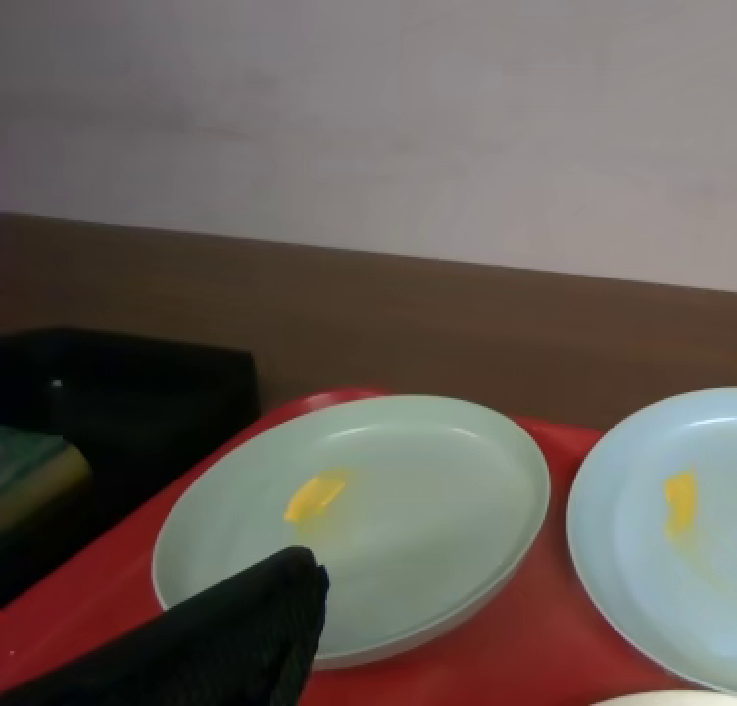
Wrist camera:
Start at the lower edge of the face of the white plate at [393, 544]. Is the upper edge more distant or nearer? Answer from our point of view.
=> more distant
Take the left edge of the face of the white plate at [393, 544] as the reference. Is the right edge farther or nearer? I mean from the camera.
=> nearer
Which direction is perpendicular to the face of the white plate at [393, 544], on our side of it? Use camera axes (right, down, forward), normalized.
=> (-0.17, -0.86, -0.49)
